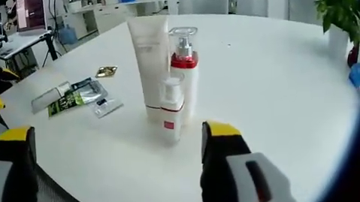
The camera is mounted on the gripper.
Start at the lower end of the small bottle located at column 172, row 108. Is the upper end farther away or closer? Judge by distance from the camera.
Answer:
closer
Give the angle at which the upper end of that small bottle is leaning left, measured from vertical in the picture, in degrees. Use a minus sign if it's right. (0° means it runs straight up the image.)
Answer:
1
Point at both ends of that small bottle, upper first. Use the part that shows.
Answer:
column 170, row 72 and column 171, row 143
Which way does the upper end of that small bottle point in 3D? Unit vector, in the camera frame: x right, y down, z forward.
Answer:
(-0.02, -0.83, -0.56)
